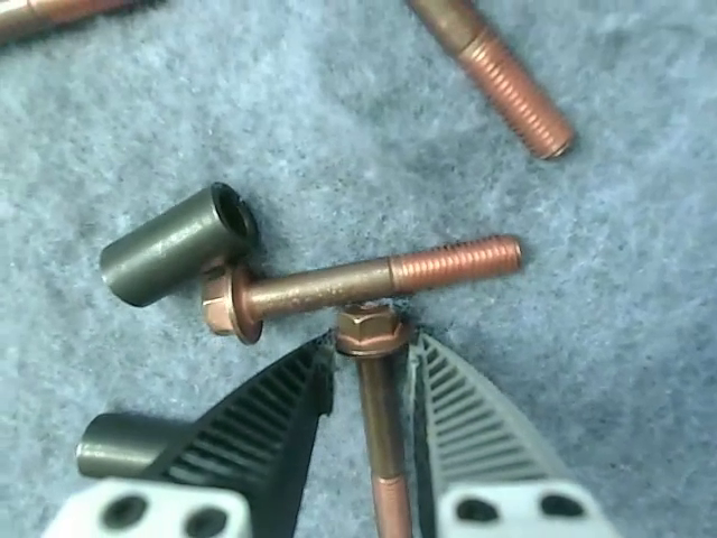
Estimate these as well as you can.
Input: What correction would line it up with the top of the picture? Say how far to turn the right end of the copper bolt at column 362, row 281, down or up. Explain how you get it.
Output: Ends: right column 520, row 252; left column 204, row 311
Result: Turn it down by 11°.
